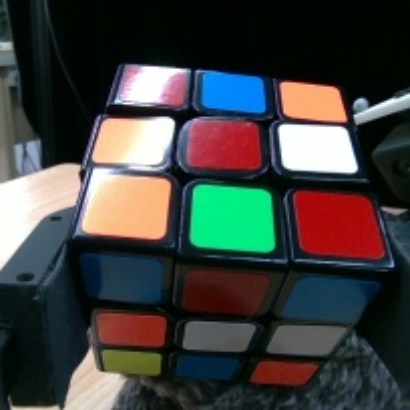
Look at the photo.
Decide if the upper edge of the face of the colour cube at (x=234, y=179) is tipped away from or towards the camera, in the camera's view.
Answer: Away from the camera
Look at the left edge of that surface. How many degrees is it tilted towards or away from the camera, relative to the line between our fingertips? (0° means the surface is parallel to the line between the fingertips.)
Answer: 3 deg towards the camera
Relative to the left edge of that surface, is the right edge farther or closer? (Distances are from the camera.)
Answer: Farther
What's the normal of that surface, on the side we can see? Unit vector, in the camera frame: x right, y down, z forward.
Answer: x=0.12, y=-0.62, z=-0.77
